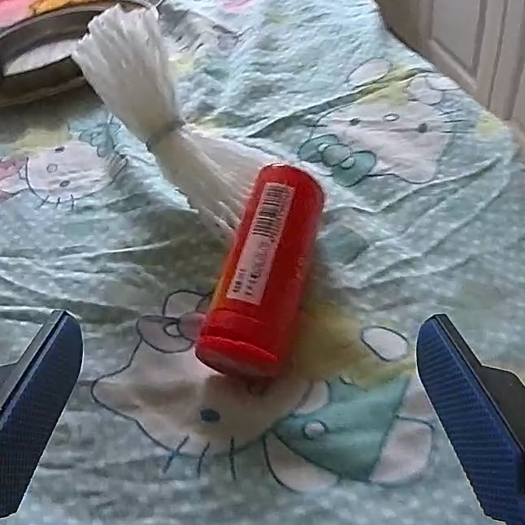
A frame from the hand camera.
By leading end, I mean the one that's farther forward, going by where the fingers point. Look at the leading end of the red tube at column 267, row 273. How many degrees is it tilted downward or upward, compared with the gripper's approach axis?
39 degrees upward
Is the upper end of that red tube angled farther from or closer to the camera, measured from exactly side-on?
farther from the camera
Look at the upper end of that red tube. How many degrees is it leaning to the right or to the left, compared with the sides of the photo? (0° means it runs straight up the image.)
16 degrees to the right
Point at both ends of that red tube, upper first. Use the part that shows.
column 297, row 166 and column 237, row 380
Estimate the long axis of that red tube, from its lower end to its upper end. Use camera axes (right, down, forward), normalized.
x=0.24, y=-0.85, z=0.46
